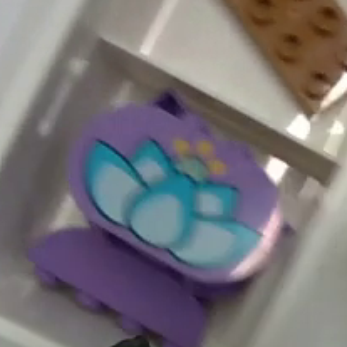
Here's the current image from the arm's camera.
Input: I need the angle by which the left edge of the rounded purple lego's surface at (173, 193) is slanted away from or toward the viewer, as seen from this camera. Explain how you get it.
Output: Normal (right, down, forward): [-0.03, -0.31, -0.95]
Result: 2° away
